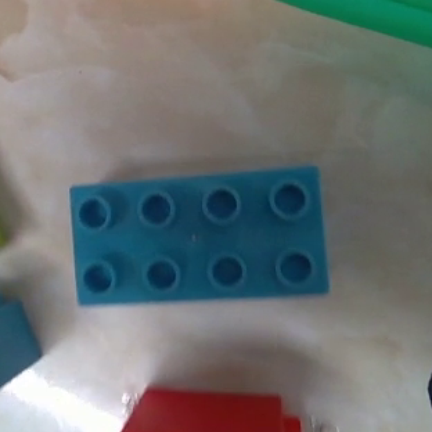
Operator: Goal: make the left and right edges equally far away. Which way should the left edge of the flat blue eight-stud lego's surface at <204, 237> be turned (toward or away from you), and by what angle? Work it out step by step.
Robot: Normal (right, down, forward): x=-0.10, y=0.03, z=-1.00
Result: Turn it toward me by 7 degrees
